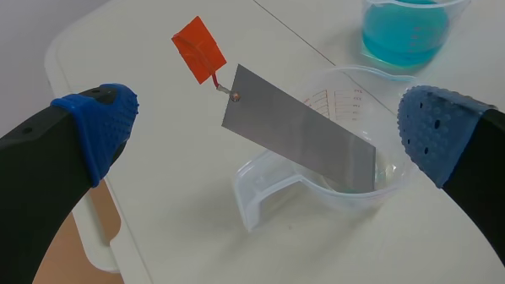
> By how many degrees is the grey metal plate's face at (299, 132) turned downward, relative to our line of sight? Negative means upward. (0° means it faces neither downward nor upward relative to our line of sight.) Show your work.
Normal (right, down, forward): [0.63, -0.05, -0.78]
Result: -6
